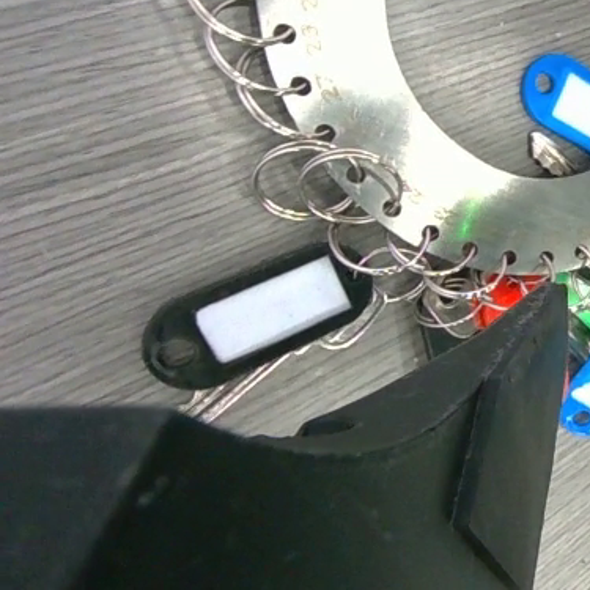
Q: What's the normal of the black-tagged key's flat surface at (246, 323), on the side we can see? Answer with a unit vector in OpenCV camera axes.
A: x=0.12, y=0.21, z=-0.97
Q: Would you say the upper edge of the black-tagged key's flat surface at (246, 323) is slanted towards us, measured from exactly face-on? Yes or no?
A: yes
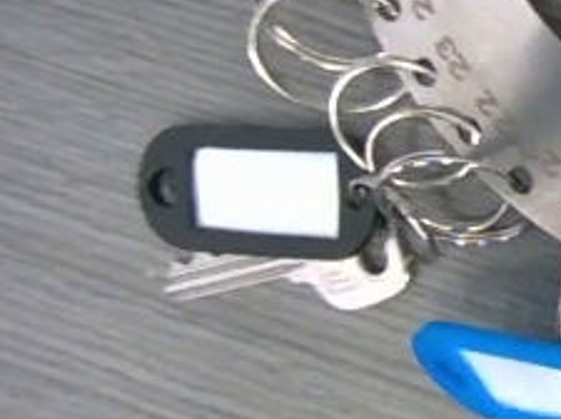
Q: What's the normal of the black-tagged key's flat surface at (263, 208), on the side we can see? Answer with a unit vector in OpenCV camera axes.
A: x=-0.68, y=0.17, z=-0.71
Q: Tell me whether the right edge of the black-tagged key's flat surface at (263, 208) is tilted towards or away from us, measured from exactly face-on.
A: towards
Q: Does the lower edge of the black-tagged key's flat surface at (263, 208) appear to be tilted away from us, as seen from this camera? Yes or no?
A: yes
